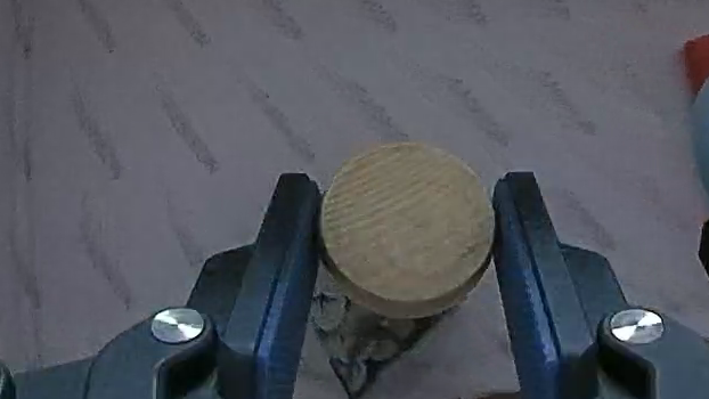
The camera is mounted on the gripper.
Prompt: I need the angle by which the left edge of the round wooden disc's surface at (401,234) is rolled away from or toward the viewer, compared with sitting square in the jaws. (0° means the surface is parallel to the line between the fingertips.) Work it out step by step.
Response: Normal (right, down, forward): [-0.03, -0.38, -0.92]
Line between the fingertips: [1.00, 0.01, -0.05]
Result: Toward by 1 degree

